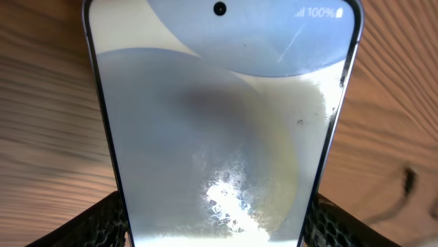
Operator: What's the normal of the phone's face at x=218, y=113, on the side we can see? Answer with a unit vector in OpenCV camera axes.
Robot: [0.01, 0.39, -0.92]
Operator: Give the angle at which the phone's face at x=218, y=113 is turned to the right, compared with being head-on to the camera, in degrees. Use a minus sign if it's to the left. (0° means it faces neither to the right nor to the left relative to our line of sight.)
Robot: 0
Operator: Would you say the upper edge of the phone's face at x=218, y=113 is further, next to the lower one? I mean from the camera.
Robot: No.
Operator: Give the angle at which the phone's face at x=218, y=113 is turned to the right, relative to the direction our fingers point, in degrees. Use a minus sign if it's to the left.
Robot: 1
